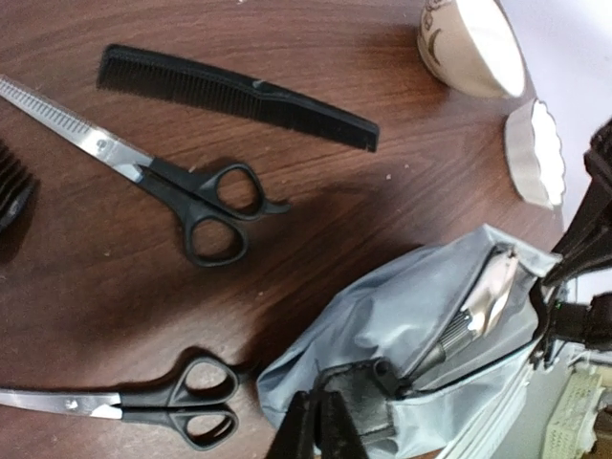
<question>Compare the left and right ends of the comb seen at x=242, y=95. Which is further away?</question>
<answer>right</answer>
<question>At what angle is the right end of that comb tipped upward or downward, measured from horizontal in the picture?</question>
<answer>16 degrees down</answer>
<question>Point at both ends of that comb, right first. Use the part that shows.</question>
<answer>x=378, y=142 and x=100, y=63</answer>
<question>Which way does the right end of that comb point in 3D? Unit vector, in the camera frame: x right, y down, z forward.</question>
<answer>(0.85, 0.12, 0.51)</answer>
